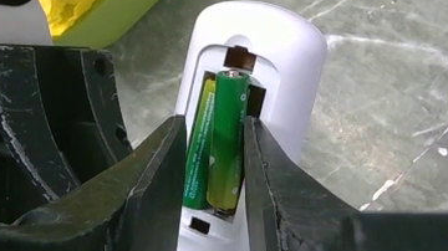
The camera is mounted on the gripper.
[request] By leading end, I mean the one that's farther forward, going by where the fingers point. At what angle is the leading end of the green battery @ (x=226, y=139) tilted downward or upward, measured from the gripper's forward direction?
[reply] 47 degrees up
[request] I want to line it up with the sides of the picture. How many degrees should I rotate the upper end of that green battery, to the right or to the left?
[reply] turn it 3 degrees left
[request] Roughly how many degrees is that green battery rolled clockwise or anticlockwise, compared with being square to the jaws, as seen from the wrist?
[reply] 4 degrees clockwise
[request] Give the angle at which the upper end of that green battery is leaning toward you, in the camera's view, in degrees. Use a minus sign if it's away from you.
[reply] 15
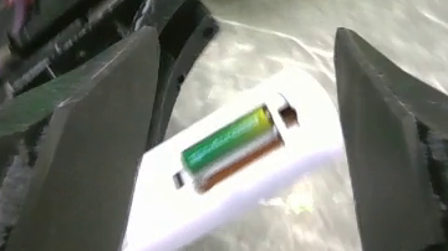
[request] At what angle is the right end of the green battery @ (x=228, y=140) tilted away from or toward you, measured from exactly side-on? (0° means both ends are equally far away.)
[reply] 12 degrees toward
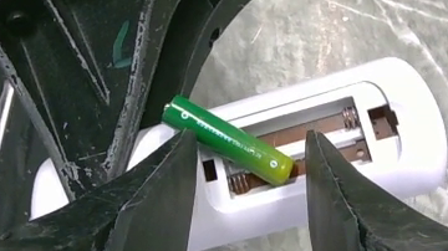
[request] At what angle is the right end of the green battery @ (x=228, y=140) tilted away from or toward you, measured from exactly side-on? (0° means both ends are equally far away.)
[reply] 7 degrees toward
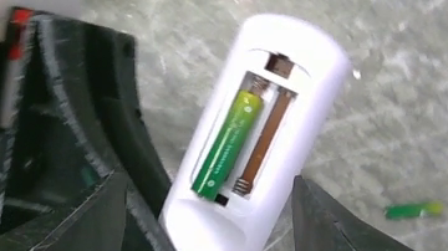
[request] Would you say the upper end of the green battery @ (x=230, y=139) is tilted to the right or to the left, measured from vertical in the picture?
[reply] right
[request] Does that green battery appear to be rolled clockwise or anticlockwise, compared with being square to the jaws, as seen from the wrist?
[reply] clockwise
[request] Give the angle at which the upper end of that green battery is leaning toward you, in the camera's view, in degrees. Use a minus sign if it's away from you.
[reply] 8
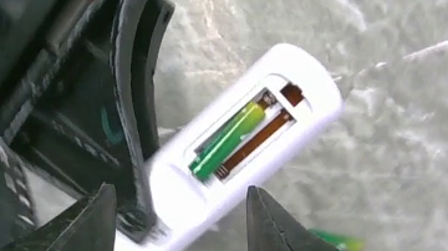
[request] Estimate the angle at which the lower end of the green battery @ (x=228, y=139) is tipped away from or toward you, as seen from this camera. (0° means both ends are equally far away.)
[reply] 7 degrees away
